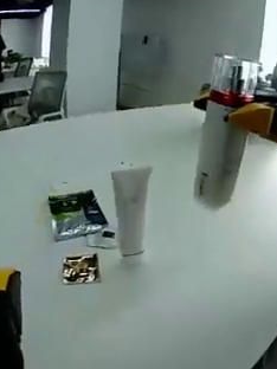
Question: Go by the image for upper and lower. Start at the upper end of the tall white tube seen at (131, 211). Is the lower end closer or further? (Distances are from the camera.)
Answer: further

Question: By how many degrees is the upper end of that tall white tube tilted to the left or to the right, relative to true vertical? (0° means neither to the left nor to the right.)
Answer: 1° left

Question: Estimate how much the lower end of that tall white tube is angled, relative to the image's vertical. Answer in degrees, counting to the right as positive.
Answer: 0

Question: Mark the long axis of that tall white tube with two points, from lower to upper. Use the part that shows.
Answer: (131, 256) and (131, 166)

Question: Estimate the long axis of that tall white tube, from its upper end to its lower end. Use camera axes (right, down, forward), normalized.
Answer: x=-0.02, y=0.87, z=0.49

